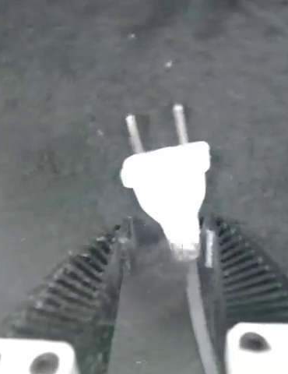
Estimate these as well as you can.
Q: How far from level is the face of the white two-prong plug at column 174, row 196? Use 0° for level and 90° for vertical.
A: 8°
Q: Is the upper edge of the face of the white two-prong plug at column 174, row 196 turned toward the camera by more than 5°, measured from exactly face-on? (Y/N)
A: Y
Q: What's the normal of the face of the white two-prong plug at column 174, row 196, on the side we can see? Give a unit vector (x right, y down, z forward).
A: (-0.18, 0.36, -0.92)
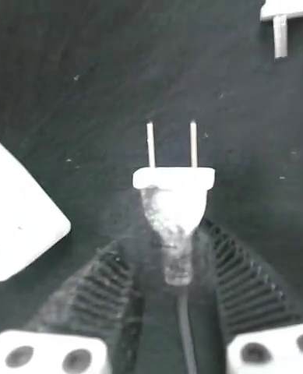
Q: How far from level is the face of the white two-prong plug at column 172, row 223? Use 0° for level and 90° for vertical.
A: 3°
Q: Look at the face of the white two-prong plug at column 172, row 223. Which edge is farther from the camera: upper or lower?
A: lower
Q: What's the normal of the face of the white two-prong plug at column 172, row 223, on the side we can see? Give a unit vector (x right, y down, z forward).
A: (-0.11, 0.10, -0.99)
